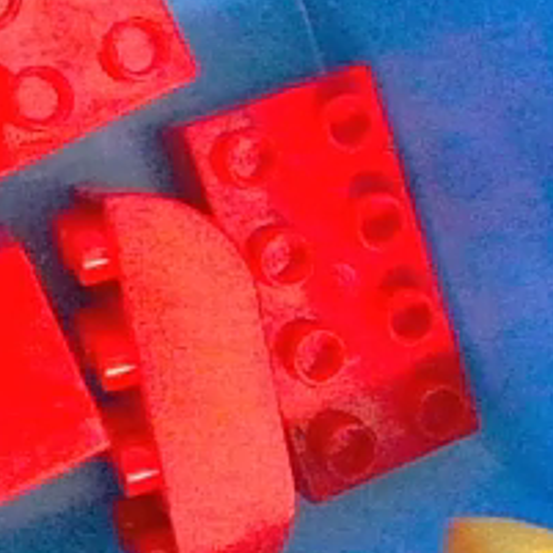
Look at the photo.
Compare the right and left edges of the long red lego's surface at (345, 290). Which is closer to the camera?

The left edge.

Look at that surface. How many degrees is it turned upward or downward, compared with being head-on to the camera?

10° downward.

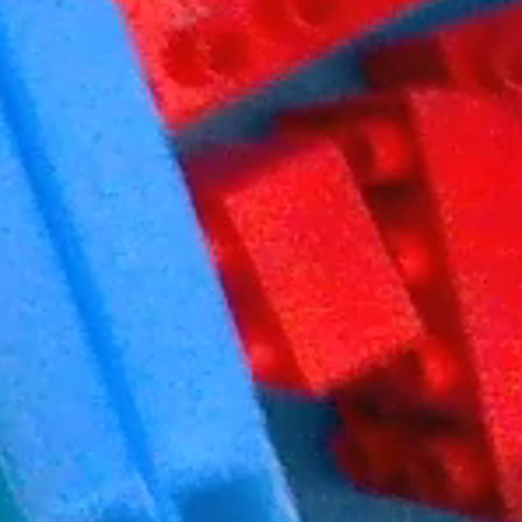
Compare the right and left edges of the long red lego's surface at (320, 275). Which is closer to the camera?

The left edge.

